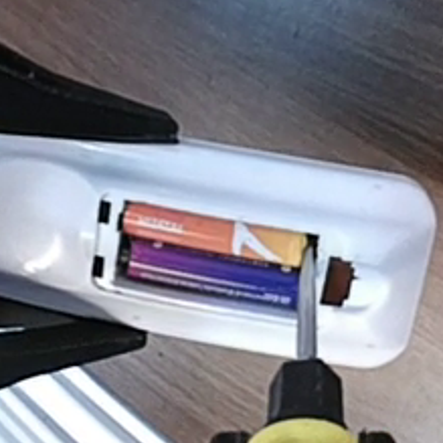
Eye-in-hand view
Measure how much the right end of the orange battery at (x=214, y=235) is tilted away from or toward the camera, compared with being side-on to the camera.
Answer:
0 degrees
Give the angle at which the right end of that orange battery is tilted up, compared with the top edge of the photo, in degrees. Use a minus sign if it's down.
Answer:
-11
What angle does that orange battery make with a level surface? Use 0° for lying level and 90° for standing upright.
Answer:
29 degrees
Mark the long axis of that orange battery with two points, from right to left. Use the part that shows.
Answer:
(x=306, y=251) and (x=122, y=217)
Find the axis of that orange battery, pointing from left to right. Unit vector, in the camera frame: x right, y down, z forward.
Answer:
x=0.98, y=0.18, z=0.00
